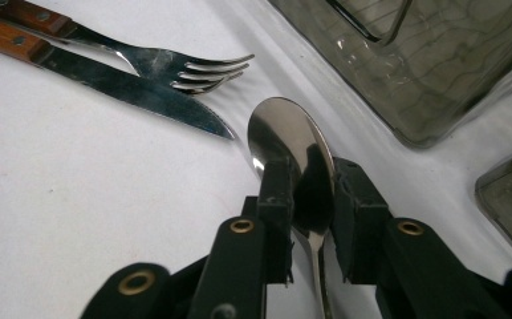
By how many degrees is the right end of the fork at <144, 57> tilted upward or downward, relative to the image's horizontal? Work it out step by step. Ends: right <243, 91>; left <0, 8>
Result: Down by 19°.
